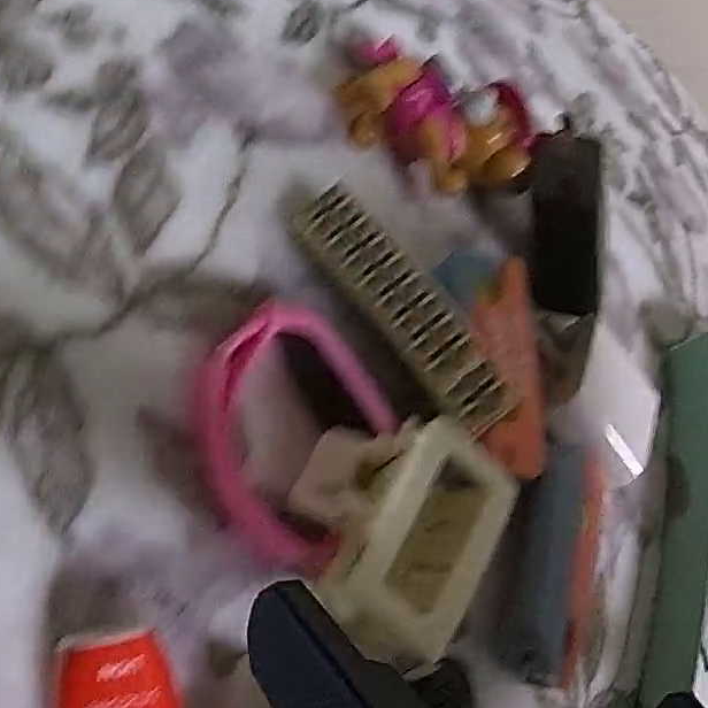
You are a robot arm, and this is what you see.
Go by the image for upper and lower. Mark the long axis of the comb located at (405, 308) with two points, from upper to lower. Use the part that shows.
(307, 198) and (494, 426)
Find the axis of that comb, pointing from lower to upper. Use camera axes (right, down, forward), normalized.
(-0.61, -0.75, 0.24)
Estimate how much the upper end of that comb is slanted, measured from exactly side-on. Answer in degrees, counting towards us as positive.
-14
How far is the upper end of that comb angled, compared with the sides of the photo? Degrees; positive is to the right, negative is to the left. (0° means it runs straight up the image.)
-39
